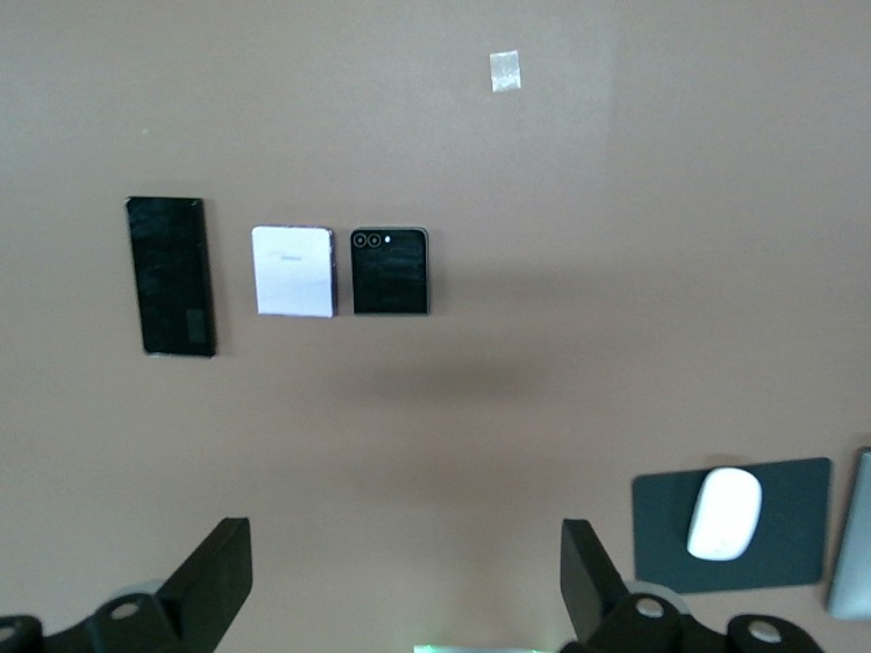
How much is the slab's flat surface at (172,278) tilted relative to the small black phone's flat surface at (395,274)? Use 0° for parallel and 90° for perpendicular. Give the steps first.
Normal (right, down, forward): [-0.07, 0.30, -0.95]
Other normal: [-0.07, 0.29, -0.95]
Result: 0°

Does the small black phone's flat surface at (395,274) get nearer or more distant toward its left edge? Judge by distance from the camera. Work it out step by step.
Normal (right, down, forward): [-0.07, 0.29, -0.95]
Result: More distant

